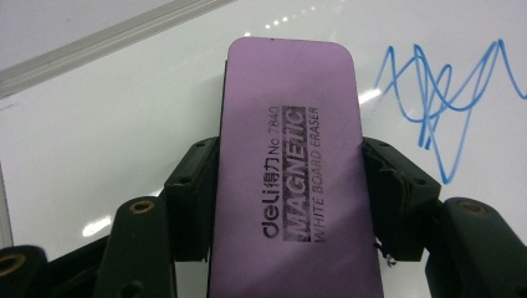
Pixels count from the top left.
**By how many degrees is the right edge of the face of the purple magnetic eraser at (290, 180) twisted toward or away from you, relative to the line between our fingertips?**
2 degrees away

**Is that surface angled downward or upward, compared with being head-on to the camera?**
up

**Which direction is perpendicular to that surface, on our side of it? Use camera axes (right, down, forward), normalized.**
x=0.04, y=-0.33, z=-0.94

